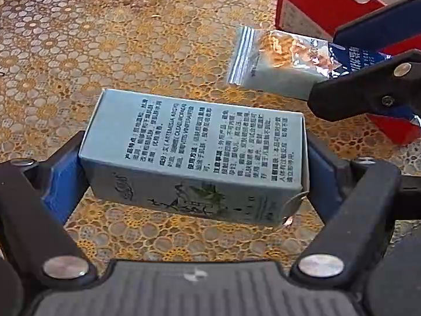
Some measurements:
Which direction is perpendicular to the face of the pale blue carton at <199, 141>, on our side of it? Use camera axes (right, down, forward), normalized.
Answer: x=0.04, y=-0.54, z=-0.84
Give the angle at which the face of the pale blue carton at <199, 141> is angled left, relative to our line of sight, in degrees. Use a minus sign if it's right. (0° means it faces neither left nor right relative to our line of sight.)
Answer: -1
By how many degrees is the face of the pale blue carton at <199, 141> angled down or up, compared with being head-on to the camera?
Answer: Up by 35 degrees
